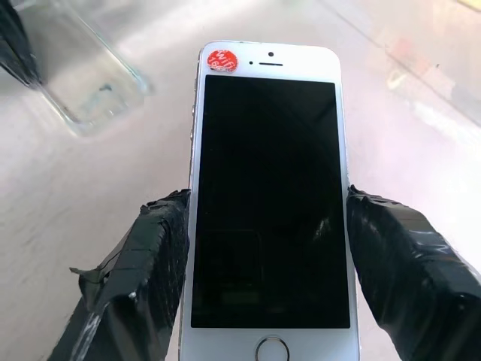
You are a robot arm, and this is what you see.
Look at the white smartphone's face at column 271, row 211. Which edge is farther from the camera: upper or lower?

upper

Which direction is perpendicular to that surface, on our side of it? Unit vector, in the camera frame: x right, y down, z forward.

[0.04, -0.32, -0.95]

